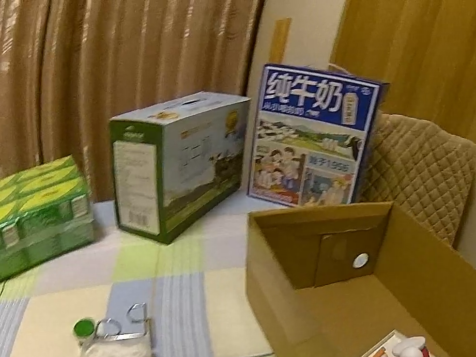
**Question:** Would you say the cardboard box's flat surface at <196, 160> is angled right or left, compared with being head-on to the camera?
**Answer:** Right

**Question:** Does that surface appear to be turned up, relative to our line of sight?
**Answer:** No

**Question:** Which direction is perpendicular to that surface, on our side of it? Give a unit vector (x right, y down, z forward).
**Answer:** x=0.88, y=0.21, z=-0.43

